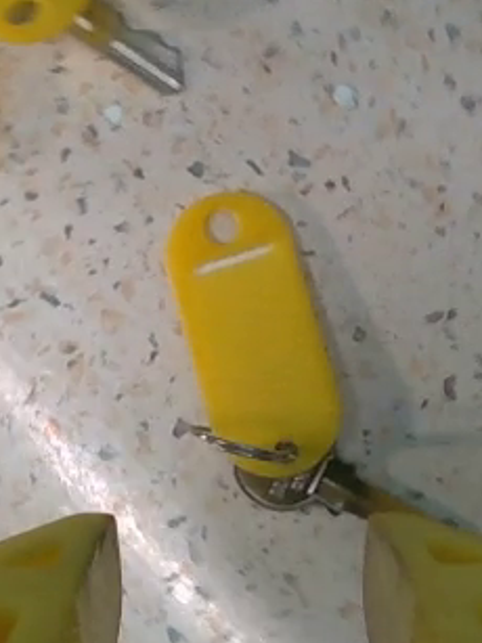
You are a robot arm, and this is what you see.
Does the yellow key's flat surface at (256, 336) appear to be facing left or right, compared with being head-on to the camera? left
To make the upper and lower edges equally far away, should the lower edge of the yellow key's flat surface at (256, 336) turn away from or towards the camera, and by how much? 0 degrees
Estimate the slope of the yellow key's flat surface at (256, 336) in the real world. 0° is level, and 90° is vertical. 3 degrees
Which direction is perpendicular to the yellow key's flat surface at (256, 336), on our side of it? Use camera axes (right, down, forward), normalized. x=-0.19, y=-0.03, z=-0.98
